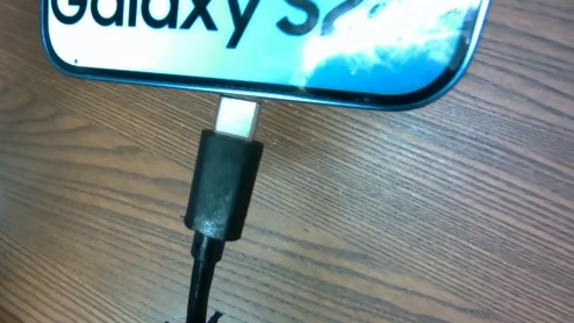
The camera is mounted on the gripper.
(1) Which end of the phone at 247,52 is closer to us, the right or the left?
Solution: Right.
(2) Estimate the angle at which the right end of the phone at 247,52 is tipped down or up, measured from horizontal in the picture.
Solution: Down by 3 degrees.
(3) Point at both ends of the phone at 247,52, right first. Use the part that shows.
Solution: 471,64 and 43,44
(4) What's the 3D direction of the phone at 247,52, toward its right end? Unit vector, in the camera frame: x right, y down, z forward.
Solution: (0.98, 0.15, -0.11)
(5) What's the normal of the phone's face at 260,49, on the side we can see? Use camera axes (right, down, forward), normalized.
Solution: (-0.13, 0.14, -0.98)
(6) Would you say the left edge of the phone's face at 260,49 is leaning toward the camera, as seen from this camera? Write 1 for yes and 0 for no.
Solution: 0
